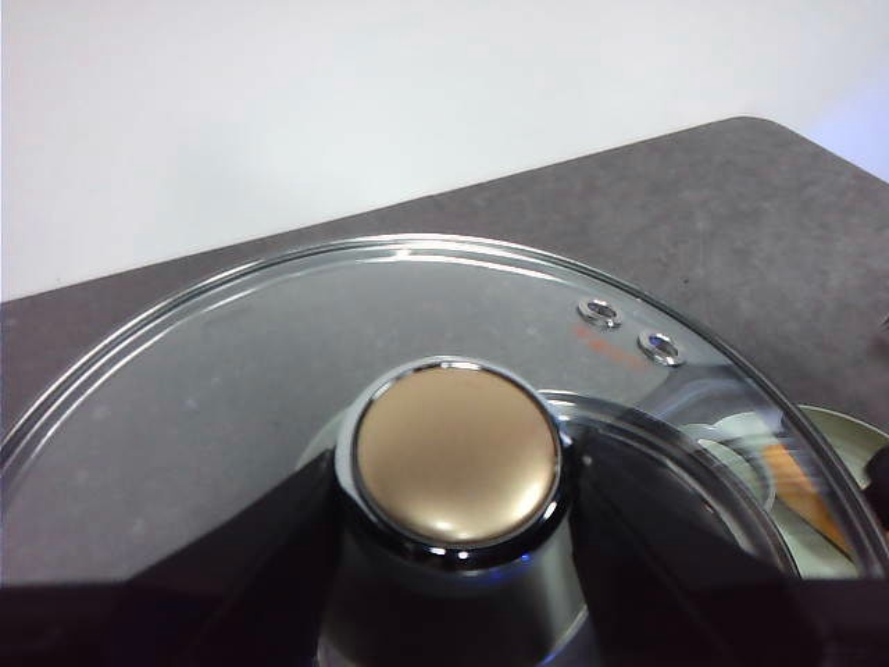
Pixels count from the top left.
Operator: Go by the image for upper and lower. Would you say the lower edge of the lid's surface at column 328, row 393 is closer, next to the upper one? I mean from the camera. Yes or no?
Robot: yes
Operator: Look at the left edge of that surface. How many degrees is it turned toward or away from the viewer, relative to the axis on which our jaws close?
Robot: toward the viewer by 4 degrees
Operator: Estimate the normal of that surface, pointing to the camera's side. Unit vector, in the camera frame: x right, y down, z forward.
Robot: (0.05, -0.64, -0.77)
